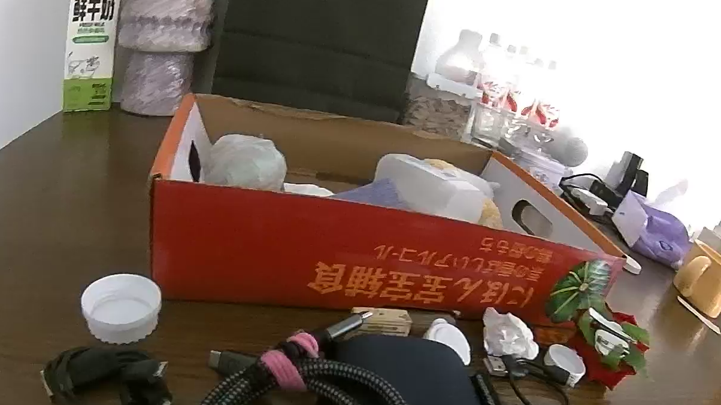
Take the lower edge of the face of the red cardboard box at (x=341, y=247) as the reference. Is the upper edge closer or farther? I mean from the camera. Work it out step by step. Normal (right, down, forward): (0.23, 0.46, -0.86)
Result: closer
